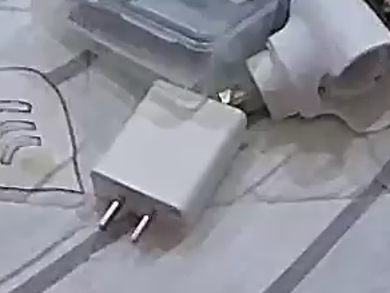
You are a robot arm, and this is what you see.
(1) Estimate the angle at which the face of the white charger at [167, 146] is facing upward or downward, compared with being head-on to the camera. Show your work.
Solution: Normal (right, down, forward): x=0.03, y=-0.51, z=-0.86
Result: 30 deg up.
